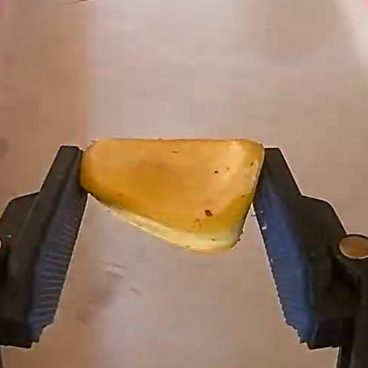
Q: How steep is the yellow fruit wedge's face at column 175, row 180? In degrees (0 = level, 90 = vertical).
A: 6 deg
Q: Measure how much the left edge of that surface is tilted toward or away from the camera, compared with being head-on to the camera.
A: 5 deg away from the camera
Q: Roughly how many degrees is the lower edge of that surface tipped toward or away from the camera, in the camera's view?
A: 29 deg toward the camera
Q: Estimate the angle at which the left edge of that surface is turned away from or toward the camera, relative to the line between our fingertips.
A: 6 deg away from the camera
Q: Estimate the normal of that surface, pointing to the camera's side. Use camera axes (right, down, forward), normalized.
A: x=-0.06, y=-0.48, z=-0.88
